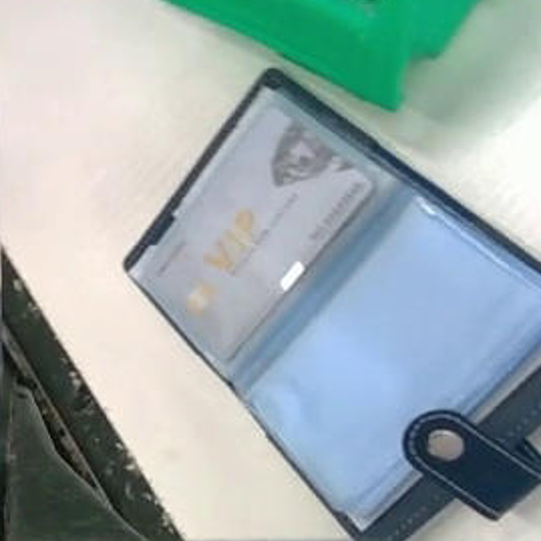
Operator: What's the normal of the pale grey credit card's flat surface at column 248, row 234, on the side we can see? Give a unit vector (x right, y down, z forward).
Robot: (-0.46, -0.13, -0.88)
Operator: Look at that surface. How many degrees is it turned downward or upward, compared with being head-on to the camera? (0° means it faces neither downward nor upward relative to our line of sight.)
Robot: upward by 11 degrees
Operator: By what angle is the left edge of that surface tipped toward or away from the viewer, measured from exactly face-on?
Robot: away from the viewer by 29 degrees
